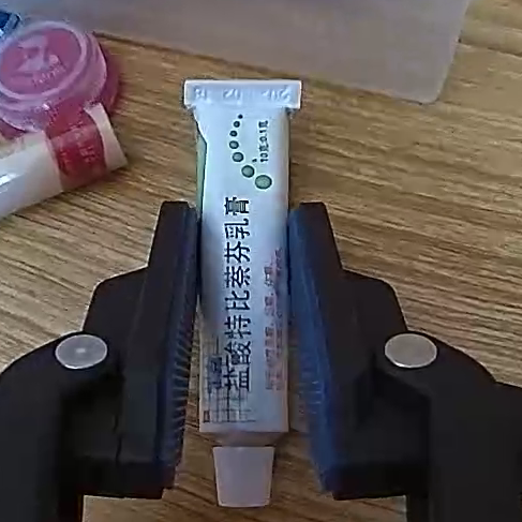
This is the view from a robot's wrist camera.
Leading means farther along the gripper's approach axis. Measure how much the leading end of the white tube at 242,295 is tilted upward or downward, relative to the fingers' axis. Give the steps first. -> Ends: upper 243,80; lower 241,506
Axis, lower to upper (right, down, forward): x=0.00, y=-0.99, z=0.14
Fingers: x=-0.04, y=-0.53, z=0.85
Result: 50° up
